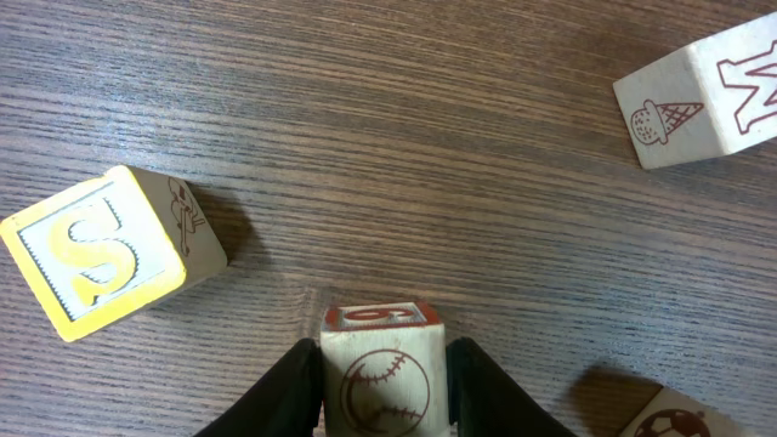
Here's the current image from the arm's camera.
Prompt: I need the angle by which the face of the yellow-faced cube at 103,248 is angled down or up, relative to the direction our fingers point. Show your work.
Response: Normal (right, down, forward): (0.11, 0.01, -0.99)
Fingers: (0.01, -0.44, 0.90)
Result: Up by 25 degrees.

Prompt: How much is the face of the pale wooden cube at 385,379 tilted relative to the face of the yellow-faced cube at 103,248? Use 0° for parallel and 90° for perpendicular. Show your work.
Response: Normal (right, down, forward): (0.07, -0.03, -1.00)
Other normal: (0.11, 0.01, -0.99)
Result: 3 degrees.

